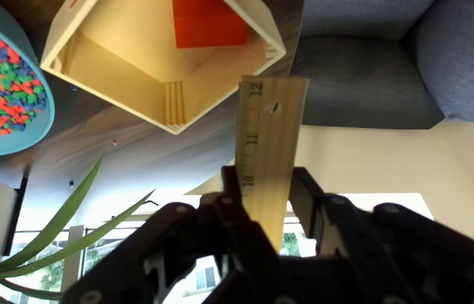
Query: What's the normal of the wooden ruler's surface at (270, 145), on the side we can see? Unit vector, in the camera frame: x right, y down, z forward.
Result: (0.10, 0.36, -0.93)
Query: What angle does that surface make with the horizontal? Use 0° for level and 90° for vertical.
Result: 36 degrees
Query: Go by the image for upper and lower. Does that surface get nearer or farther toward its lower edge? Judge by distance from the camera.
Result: Farther
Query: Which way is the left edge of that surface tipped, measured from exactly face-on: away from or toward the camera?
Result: Toward
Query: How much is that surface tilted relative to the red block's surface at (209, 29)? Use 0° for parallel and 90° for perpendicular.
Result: 32 degrees
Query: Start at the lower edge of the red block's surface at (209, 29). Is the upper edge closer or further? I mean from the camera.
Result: Closer
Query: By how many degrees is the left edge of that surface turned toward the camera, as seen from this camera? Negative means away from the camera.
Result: 7
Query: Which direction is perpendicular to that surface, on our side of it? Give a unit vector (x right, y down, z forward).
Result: (0.15, 0.80, -0.59)
